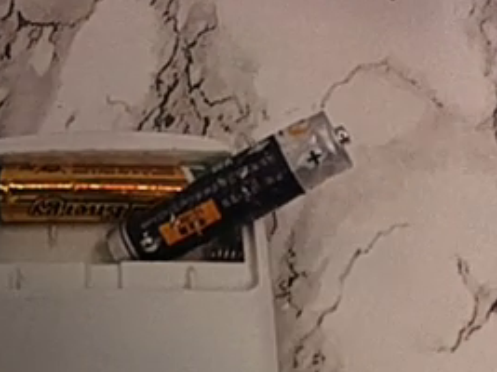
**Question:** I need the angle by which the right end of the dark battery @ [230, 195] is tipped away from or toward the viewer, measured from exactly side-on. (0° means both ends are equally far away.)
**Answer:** 5° toward

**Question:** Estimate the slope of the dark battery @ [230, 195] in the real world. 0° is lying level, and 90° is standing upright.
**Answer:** 15°

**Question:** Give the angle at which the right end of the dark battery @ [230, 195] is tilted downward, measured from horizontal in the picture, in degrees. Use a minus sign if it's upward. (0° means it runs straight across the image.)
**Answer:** -29

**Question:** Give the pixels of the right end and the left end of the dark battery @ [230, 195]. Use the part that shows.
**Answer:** [346, 132] and [115, 262]

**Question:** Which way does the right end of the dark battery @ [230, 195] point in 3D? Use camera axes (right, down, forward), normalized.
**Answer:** [0.87, -0.50, -0.06]

